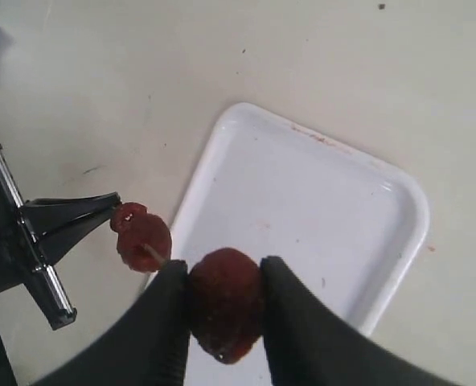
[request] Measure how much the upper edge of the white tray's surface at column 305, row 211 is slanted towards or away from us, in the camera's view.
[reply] 6 deg away.
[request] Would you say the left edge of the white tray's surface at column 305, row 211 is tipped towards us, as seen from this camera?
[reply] No.
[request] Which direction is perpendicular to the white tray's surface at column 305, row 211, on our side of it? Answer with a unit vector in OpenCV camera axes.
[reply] (-0.67, -0.13, -0.73)
